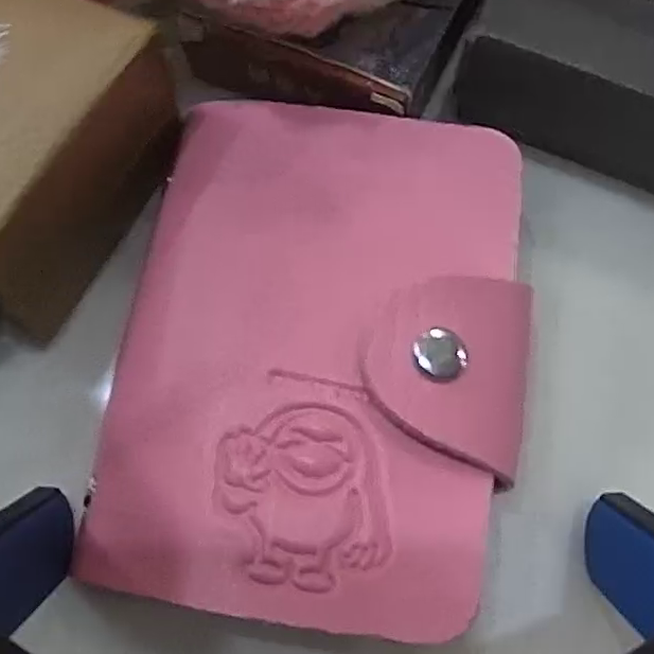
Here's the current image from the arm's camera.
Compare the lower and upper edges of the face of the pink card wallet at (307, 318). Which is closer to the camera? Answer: Lower.
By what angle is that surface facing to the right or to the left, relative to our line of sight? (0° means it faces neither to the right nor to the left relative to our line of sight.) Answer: 5 degrees left.
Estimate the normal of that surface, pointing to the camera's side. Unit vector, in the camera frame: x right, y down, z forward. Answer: [-0.06, -0.32, -0.95]
